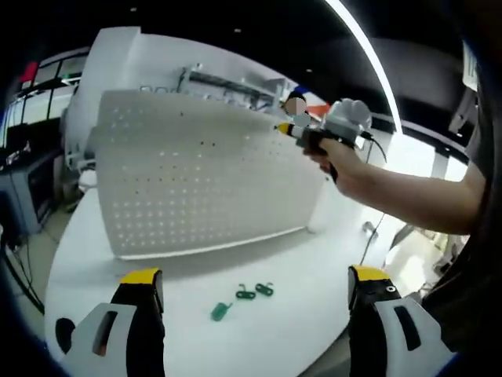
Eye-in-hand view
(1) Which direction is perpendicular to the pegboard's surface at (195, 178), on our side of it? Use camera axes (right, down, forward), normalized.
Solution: x=0.53, y=0.38, z=-0.76
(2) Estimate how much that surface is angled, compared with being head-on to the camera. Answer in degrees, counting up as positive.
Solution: -20
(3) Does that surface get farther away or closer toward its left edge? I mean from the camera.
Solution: Closer.
